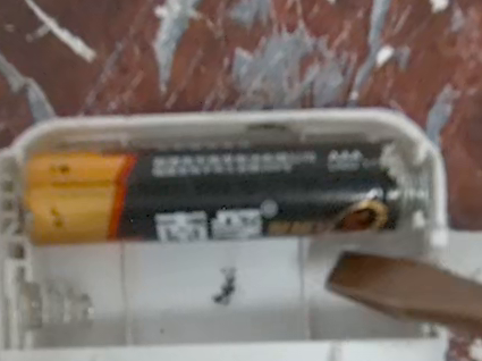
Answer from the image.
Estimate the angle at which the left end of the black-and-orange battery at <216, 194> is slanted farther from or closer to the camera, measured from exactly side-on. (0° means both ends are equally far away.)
Closer by 3°.
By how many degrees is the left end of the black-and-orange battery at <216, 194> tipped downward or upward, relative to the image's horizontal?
Down by 3°.
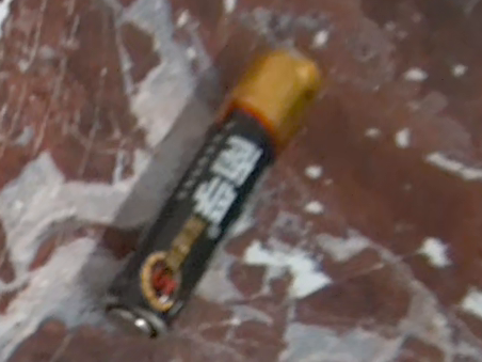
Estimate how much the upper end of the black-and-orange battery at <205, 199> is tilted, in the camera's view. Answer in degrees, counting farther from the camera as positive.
28
